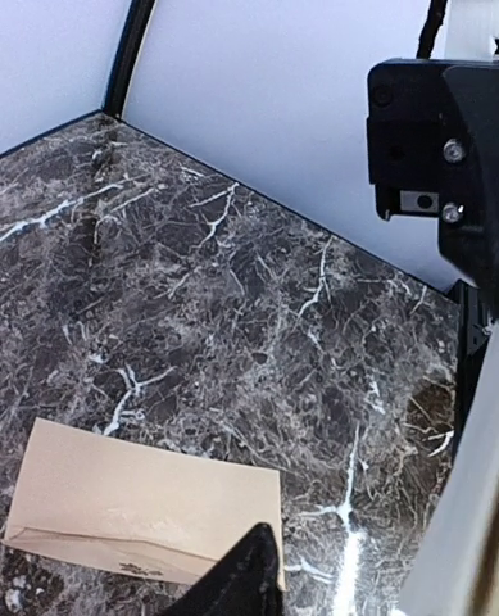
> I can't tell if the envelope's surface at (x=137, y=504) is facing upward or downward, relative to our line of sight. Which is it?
Up
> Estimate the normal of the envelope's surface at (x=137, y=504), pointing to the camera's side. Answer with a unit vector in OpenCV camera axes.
[0.28, -0.66, -0.70]
